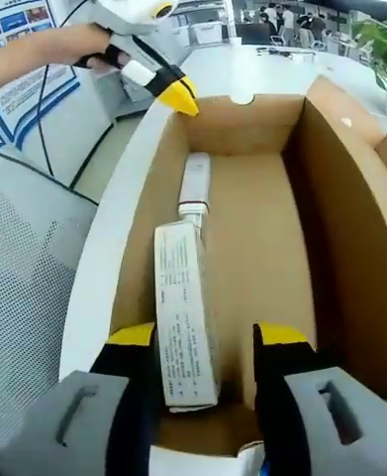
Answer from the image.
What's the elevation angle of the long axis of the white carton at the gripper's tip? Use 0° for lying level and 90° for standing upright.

2 degrees

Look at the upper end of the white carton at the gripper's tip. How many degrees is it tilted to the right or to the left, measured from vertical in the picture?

To the left by 7 degrees

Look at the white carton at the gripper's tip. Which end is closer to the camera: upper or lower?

The lower end

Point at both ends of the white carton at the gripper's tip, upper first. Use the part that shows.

[174, 222] and [197, 410]

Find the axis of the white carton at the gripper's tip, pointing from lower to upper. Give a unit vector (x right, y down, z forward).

(-0.12, -0.81, 0.57)

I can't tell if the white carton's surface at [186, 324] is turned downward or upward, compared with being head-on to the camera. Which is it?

Upward

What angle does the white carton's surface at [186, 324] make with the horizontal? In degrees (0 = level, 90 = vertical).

5 degrees

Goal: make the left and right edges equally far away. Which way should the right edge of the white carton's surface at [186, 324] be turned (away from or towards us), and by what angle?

Turn it away from us by 10 degrees

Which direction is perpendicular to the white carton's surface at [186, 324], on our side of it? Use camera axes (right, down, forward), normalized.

(-0.13, -0.55, -0.82)

